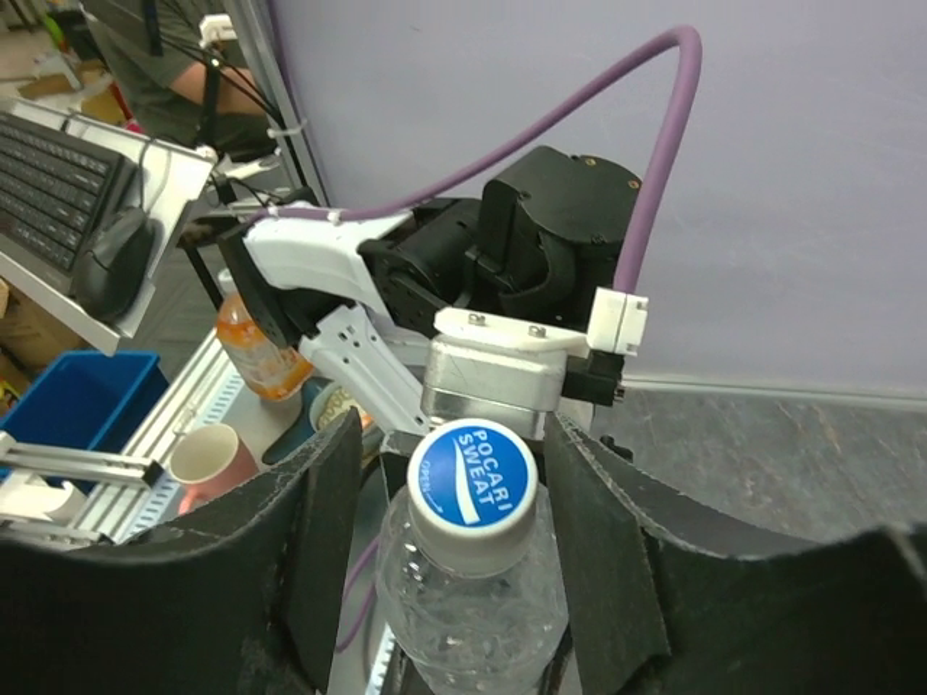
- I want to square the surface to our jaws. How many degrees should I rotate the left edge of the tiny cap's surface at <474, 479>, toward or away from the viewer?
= Turn it toward the viewer by 2°.
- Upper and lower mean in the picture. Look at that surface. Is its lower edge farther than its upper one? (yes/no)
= No.
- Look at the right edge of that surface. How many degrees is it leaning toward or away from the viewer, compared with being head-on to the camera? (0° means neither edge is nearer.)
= Toward the viewer by 1°.
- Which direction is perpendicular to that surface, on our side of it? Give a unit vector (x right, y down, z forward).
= x=-0.02, y=-0.59, z=-0.81
